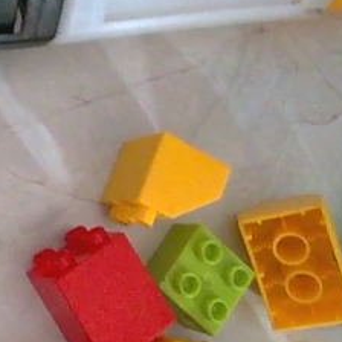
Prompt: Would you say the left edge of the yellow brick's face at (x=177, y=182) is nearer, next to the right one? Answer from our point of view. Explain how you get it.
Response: Normal (right, down, forward): [0.52, -0.07, -0.85]
Result: yes

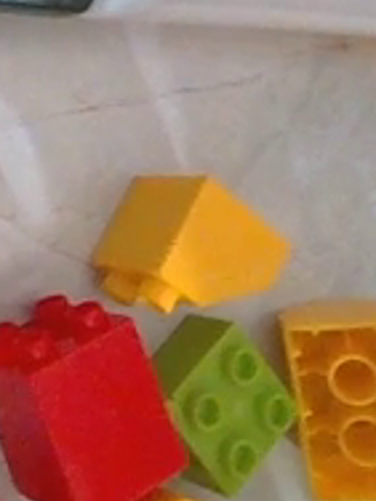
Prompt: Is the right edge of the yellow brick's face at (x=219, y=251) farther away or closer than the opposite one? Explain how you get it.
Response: Normal (right, down, forward): [0.60, 0.06, -0.80]
Result: farther away

